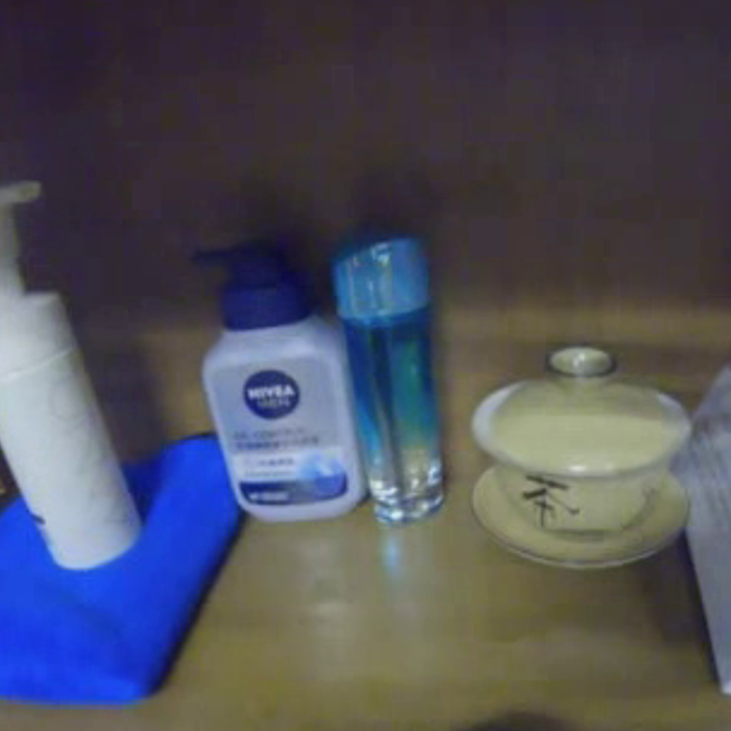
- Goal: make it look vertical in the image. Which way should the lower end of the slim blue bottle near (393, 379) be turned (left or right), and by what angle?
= turn it 5° left
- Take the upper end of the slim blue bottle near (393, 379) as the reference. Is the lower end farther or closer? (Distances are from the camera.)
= farther
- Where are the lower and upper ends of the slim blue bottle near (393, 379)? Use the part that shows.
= (408, 522) and (381, 237)
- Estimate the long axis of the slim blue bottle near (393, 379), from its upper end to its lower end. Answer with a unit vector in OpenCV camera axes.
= (0.10, 0.89, 0.45)
